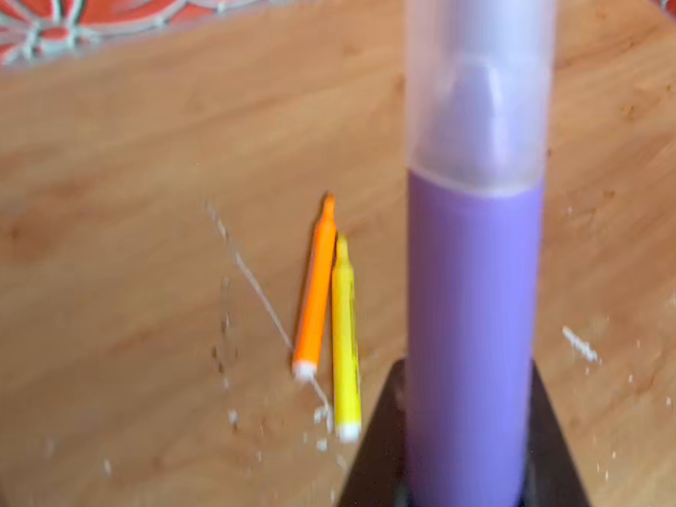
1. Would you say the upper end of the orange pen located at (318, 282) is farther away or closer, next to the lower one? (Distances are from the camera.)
farther away
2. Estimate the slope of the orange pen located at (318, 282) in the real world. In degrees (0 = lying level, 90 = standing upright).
1°
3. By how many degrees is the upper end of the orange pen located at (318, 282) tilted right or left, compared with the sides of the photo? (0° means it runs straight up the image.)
8° right
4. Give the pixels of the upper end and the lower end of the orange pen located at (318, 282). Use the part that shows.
(330, 194) and (304, 379)
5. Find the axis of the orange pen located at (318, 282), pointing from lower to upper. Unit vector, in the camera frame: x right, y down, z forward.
[0.09, -0.88, 0.46]
